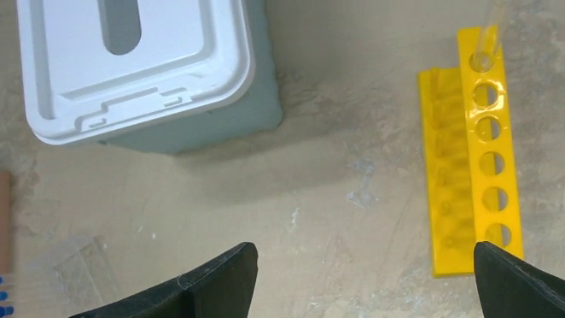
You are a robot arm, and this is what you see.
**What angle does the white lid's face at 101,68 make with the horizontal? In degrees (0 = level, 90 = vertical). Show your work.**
Normal (right, down, forward): [-0.35, -0.19, -0.92]
Up: [-0.36, -0.23, -0.90]
Result: 3 degrees

